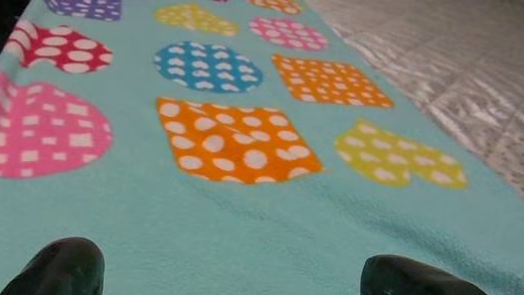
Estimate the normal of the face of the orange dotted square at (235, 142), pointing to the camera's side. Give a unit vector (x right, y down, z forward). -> x=0.25, y=-0.85, z=-0.47
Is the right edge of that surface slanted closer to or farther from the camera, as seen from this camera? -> farther
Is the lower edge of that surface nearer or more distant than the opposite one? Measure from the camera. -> nearer
